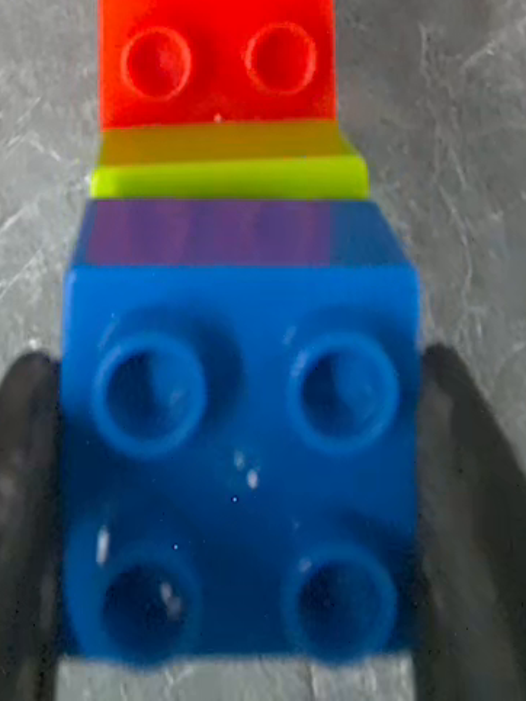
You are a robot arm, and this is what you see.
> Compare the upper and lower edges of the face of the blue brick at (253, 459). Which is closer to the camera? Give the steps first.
Normal (right, down, forward): (0.07, 0.28, -0.96)
Result: Upper.
